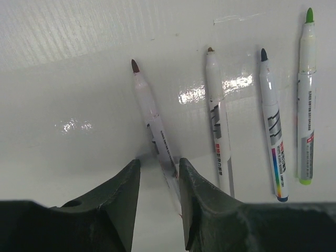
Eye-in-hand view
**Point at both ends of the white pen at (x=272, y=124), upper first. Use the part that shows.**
(x=261, y=48) and (x=283, y=201)

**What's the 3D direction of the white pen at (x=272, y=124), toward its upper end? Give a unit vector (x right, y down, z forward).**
x=-0.35, y=-0.83, z=-0.43

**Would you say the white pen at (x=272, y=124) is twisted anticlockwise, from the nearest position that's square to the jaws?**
Yes.

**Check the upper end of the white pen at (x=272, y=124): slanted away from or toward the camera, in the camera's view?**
Toward.

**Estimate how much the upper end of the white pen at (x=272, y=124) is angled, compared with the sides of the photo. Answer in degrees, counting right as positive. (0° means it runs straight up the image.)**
-8

